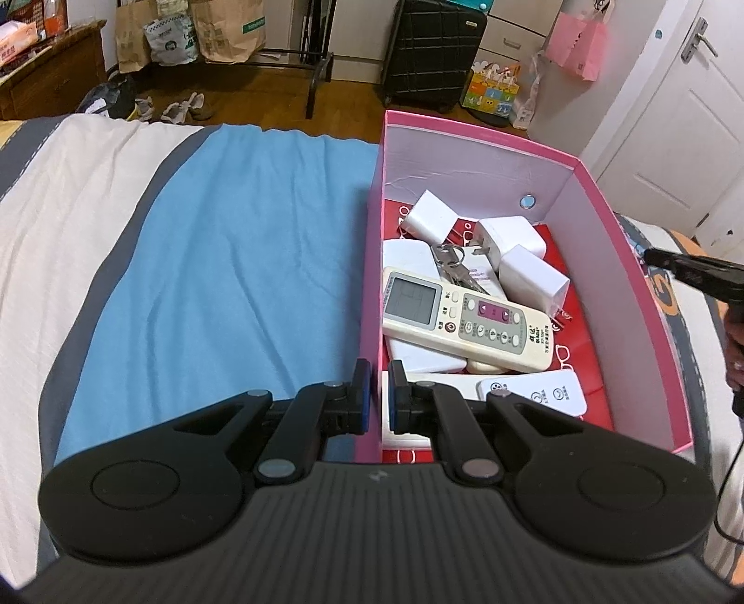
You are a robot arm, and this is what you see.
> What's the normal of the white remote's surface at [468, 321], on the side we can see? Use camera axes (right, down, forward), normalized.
(0.11, -0.52, -0.85)
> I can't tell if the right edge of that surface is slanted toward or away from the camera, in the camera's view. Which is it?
away
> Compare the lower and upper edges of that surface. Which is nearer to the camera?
lower
